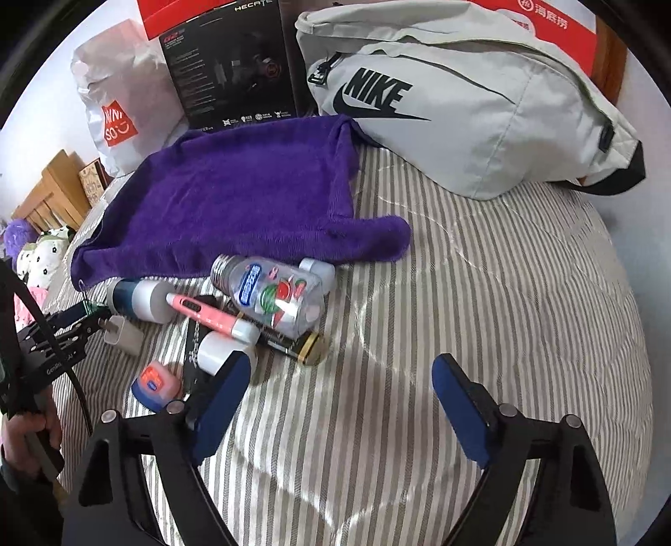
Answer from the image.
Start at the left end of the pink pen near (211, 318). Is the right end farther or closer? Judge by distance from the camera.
Closer
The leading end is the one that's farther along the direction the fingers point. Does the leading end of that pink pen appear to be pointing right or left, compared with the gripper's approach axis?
Left
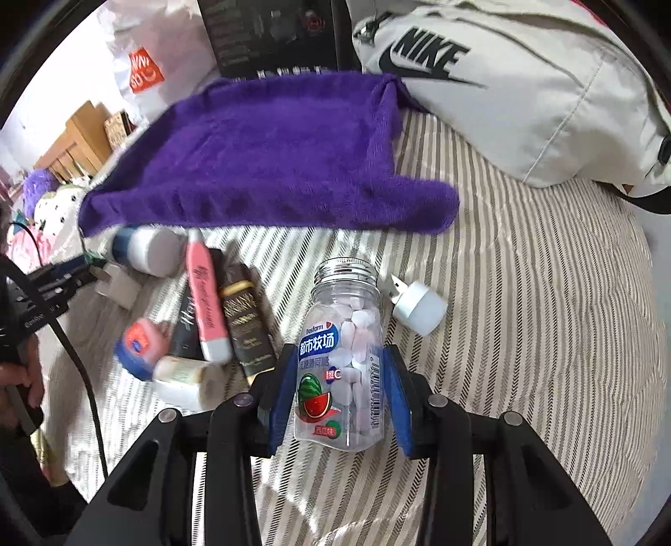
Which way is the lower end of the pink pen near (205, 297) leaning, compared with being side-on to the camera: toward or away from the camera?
Toward
